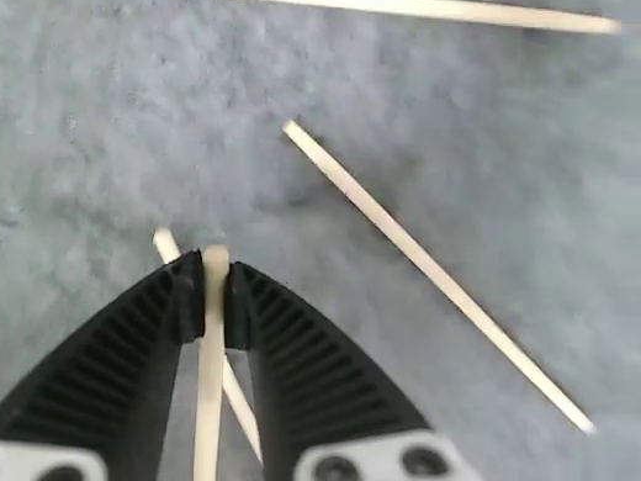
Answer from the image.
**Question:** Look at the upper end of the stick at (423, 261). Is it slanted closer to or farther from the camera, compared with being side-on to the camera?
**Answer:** closer to the camera

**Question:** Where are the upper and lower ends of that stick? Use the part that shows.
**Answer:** (286, 123) and (592, 432)

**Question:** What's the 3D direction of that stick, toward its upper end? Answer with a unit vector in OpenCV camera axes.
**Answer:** (-0.64, -0.59, -0.49)

